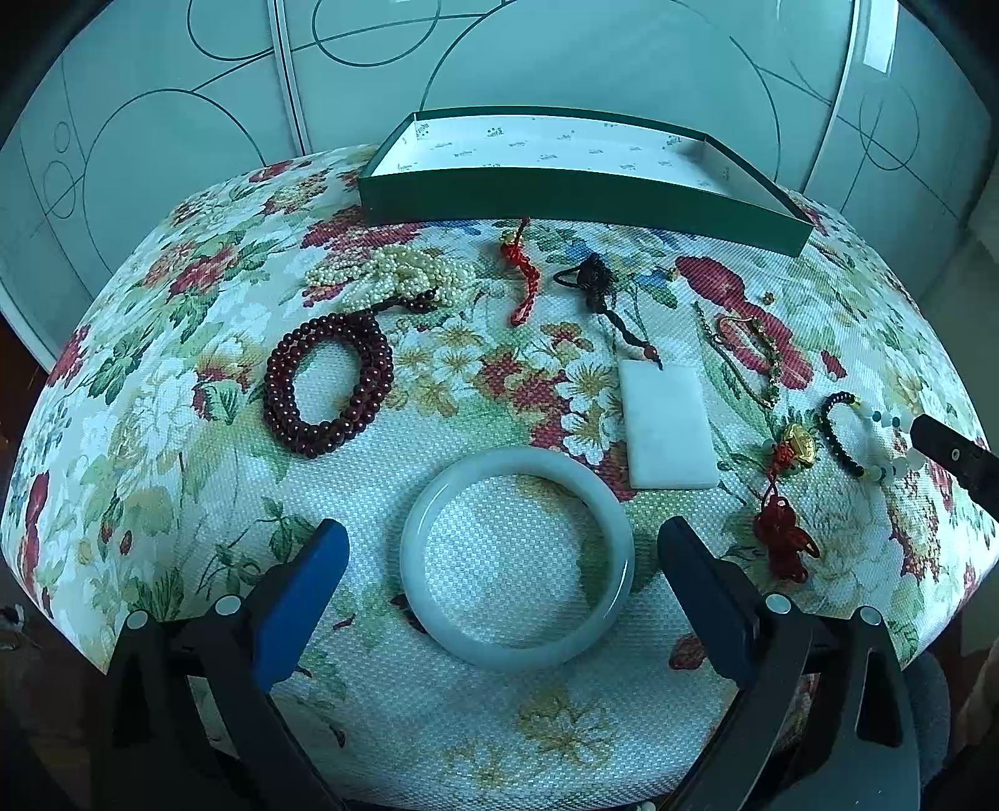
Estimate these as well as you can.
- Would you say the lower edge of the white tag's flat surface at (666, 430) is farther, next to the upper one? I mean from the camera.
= nope
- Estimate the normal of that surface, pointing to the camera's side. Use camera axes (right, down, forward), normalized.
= [0.01, -0.53, -0.85]
